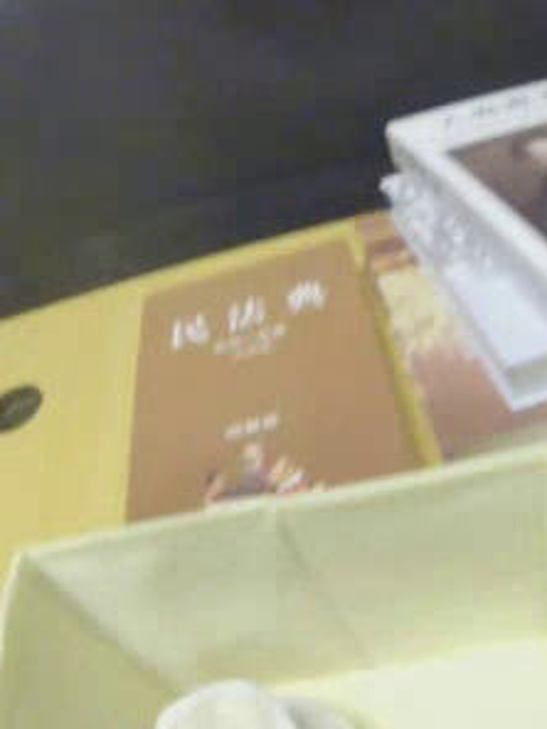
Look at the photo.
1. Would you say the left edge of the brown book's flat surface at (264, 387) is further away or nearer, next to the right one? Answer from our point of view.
Further away.
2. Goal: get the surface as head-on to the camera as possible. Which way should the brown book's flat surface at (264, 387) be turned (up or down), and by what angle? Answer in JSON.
{"turn": "down", "degrees": 48}
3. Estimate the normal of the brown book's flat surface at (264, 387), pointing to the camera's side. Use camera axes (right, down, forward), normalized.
(-0.28, -0.74, -0.62)
